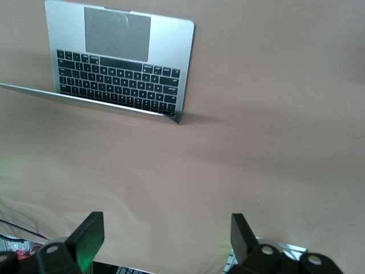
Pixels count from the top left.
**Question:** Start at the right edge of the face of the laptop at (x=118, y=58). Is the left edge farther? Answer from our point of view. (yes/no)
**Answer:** Yes

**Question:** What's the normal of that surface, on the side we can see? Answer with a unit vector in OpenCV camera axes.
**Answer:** [-0.15, 0.38, -0.91]

